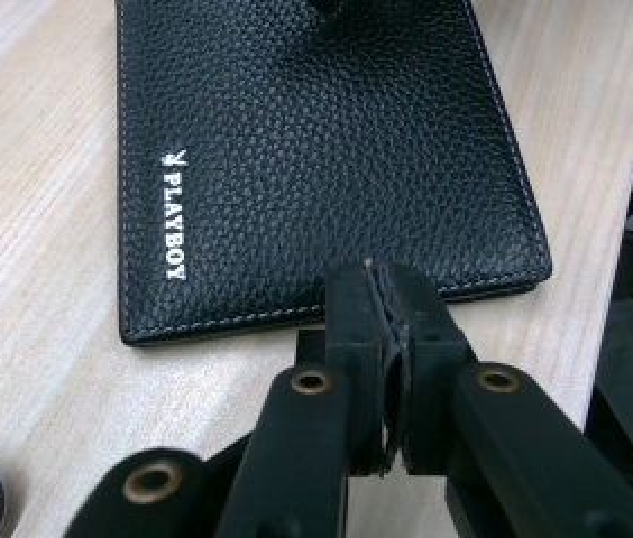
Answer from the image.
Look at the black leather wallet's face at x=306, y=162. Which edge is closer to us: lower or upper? the lower edge
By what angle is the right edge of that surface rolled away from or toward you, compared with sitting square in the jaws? 0 deg
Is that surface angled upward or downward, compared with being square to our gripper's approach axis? upward
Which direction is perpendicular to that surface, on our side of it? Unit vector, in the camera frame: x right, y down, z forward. x=-0.03, y=-0.38, z=-0.92
